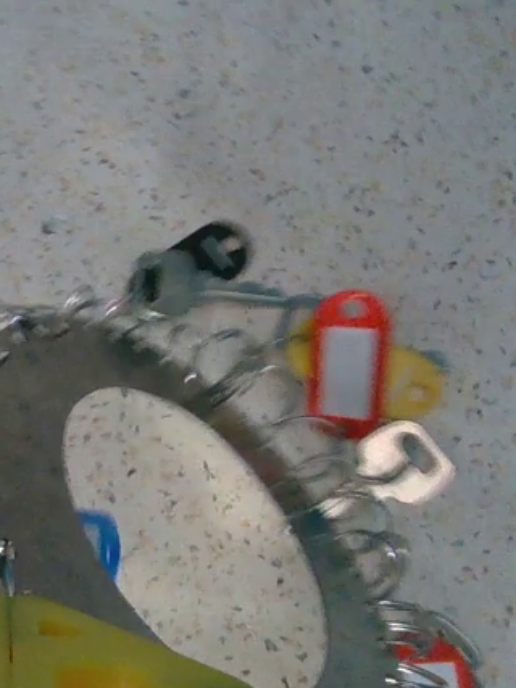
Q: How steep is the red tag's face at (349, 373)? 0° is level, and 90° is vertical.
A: 5 degrees.
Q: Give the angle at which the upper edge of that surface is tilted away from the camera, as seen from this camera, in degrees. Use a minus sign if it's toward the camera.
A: 6
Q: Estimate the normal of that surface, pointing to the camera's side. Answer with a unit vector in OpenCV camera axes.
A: [0.02, -0.15, -0.99]
